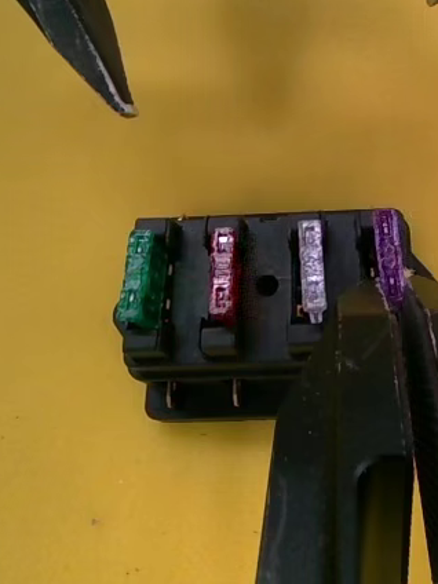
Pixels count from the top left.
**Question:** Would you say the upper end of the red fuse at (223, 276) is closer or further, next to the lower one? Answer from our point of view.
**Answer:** further

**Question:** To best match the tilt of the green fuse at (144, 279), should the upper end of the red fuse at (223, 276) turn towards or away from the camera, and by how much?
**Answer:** turn it 5° away from the camera

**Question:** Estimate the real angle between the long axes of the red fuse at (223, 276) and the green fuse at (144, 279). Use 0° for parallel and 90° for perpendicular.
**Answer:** 6°

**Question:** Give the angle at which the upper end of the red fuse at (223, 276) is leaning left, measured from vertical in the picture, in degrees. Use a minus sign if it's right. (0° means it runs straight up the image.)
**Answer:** 0

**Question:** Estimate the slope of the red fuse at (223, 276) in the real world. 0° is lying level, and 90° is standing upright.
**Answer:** 2°

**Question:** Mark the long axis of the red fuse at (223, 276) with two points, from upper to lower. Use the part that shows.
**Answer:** (223, 227) and (223, 326)

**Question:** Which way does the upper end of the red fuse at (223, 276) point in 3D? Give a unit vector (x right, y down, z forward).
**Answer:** [-0.01, -0.94, 0.34]

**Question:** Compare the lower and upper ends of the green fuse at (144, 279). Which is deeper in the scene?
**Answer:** the upper end

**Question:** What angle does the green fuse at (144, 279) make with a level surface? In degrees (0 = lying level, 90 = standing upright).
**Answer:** 8°

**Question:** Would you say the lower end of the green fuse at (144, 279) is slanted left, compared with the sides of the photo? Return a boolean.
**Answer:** true

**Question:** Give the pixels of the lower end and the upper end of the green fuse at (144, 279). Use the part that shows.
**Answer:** (137, 328) and (151, 231)

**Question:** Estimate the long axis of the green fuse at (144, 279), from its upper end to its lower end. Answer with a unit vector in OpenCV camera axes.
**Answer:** [-0.06, 0.91, -0.41]

